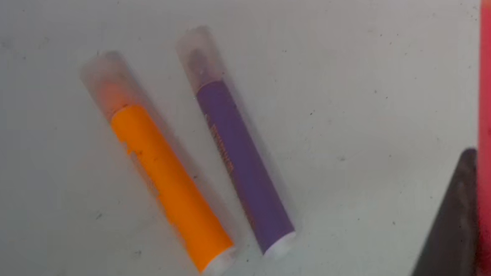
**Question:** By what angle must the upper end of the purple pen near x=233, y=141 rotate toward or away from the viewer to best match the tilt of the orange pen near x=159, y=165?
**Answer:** Turn it 1° away from the viewer

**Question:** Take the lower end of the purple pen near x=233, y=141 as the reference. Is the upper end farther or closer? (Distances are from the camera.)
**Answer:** Farther

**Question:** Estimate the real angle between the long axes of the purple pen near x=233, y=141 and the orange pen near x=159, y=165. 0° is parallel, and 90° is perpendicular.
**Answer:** 9°

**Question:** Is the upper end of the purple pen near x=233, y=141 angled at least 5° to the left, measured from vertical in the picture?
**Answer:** Yes

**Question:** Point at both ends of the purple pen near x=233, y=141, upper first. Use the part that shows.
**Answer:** x=188, y=31 and x=281, y=255

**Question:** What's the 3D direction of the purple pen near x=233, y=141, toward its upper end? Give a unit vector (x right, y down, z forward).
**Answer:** (-0.42, -0.83, 0.37)

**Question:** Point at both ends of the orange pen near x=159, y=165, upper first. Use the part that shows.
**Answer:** x=94, y=59 and x=223, y=270

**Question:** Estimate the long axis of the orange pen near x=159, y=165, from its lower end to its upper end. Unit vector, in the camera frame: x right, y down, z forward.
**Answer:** (-0.55, -0.74, 0.38)

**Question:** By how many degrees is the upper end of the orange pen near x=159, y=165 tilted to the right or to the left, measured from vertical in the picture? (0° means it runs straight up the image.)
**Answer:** 31° left

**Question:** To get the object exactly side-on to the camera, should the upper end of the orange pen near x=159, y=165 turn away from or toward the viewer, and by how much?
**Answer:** Turn it 26° toward the viewer

